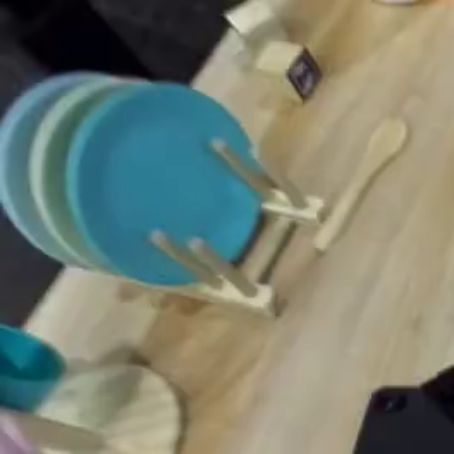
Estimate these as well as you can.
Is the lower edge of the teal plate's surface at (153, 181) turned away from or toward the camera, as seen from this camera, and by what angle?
5 degrees away
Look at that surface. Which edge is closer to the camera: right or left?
left
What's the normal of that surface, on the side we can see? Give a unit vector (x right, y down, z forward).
(0.64, 0.11, -0.76)
